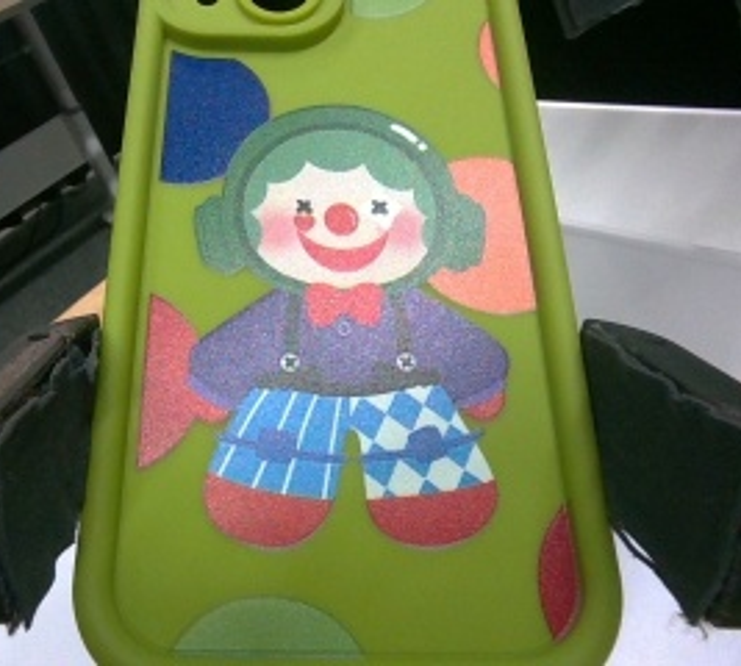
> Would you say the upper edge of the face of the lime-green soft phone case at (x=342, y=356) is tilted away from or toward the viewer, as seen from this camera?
Away
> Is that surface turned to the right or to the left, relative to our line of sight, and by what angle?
Right by 7°
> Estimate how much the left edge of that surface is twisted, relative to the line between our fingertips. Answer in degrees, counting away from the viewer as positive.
-1
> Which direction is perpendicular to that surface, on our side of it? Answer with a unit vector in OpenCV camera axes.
x=0.15, y=-0.33, z=-0.93
